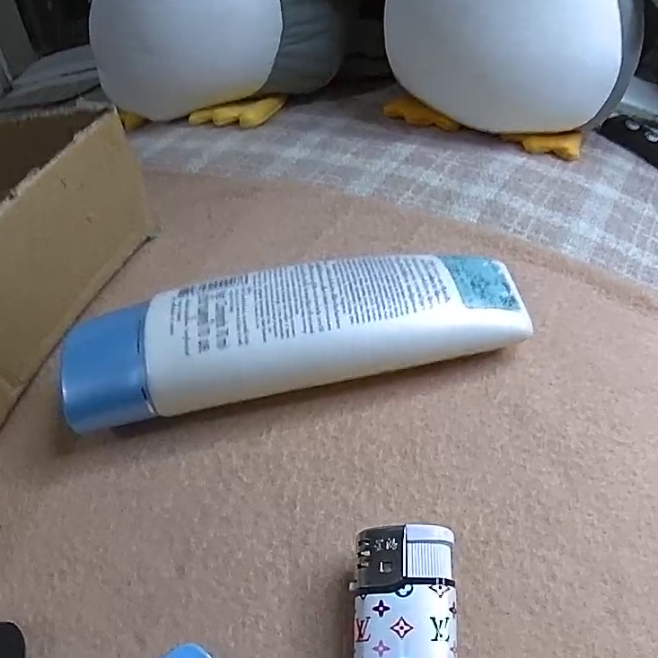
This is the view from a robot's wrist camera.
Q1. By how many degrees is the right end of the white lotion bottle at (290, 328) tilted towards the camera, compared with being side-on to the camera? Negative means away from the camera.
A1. 0

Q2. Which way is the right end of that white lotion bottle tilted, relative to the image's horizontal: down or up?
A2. up

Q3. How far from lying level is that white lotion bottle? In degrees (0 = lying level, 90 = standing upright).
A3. 3°

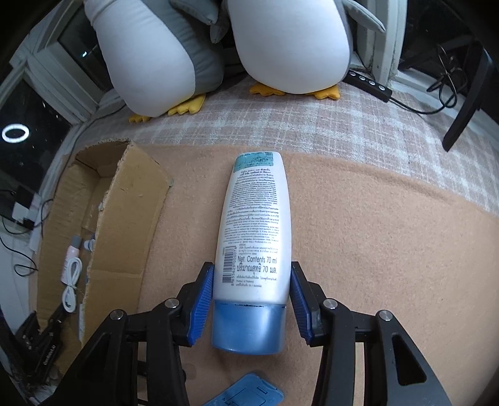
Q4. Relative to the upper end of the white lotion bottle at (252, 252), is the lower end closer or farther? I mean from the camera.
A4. closer

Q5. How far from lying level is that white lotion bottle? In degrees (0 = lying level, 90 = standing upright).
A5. 7°

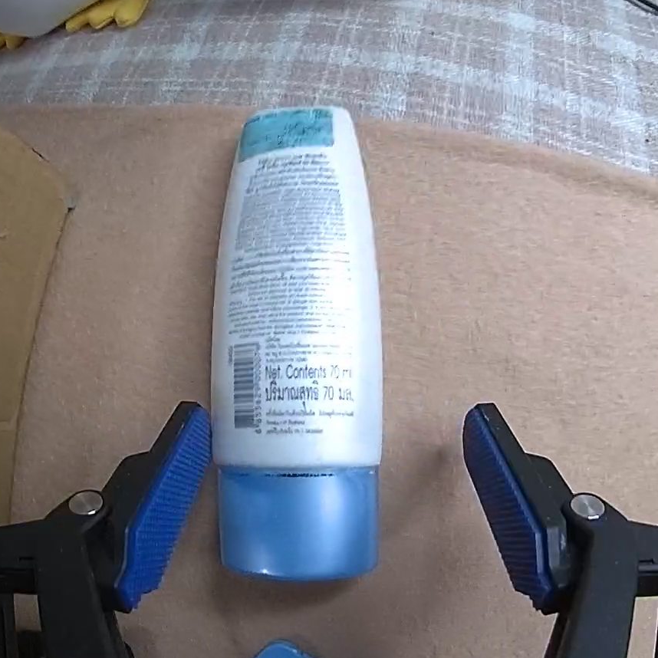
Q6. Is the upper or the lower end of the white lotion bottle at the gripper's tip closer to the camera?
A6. the lower end

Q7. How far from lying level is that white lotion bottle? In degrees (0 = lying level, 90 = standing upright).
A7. 0°

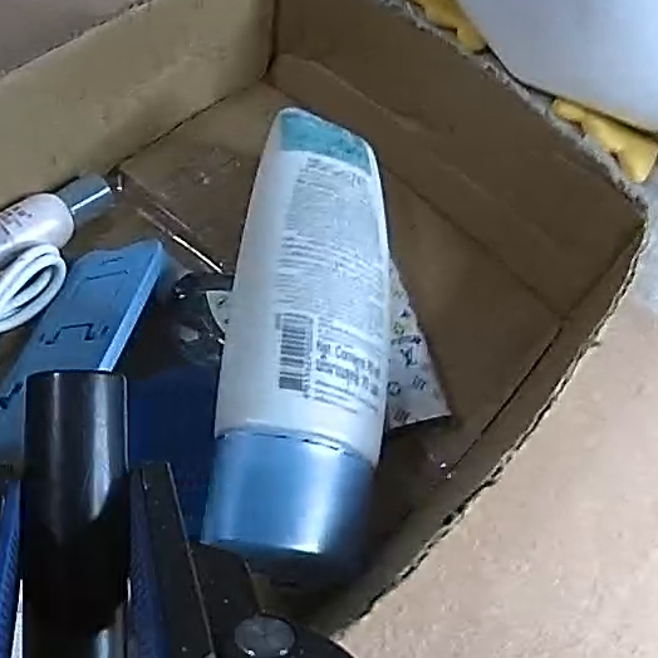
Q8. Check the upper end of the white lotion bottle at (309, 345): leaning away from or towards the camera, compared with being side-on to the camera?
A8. away from the camera

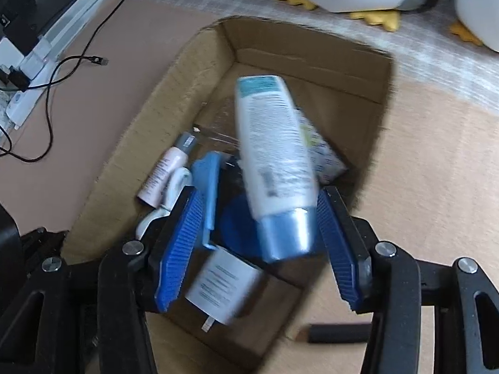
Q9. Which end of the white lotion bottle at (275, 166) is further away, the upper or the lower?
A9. the upper end

